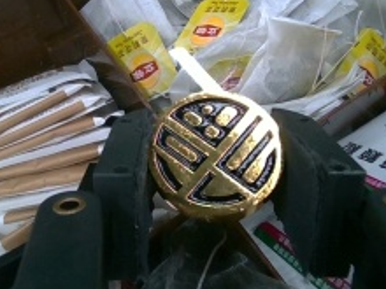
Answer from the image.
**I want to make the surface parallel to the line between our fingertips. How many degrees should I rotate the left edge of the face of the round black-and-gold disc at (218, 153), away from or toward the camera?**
Turn it 3° toward the camera.

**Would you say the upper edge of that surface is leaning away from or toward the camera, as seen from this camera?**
Away.

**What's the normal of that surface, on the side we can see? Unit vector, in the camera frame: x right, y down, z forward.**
(-0.01, -0.41, -0.91)

